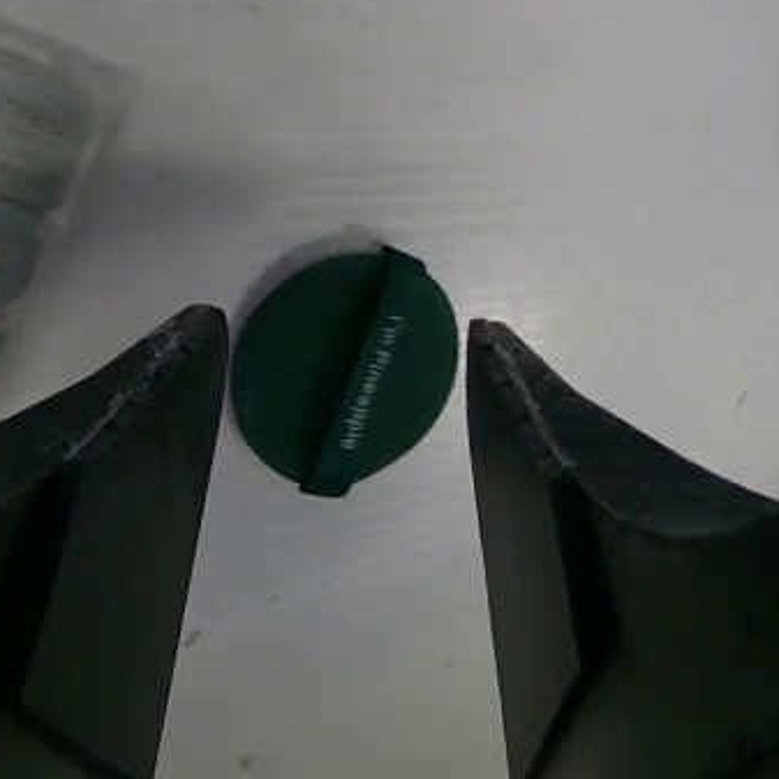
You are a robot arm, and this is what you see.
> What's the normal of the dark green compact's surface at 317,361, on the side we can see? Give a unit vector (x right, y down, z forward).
x=0.35, y=0.32, z=-0.88
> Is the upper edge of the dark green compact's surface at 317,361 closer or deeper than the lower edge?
closer
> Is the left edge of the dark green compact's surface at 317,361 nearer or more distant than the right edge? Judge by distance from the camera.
nearer
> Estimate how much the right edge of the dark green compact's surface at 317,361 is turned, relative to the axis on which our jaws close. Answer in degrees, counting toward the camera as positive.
-20
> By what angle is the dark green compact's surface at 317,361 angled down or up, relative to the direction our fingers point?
40° up
